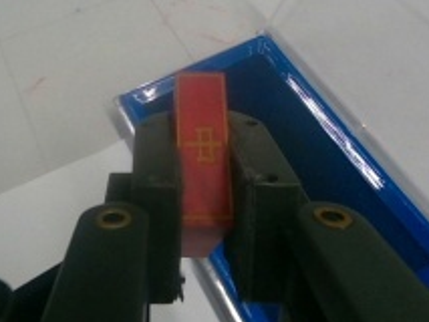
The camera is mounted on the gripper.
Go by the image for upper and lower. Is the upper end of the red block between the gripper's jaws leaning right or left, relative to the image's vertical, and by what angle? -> 2 deg left
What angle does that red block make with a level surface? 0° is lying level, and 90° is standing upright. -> 5 deg
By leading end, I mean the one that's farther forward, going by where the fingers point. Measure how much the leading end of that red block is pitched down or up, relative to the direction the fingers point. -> 47 deg up
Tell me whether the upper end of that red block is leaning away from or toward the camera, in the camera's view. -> away from the camera
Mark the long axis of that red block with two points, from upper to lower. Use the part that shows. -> (x=201, y=72) and (x=208, y=256)
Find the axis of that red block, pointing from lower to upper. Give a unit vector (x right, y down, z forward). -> [-0.04, -0.94, 0.35]
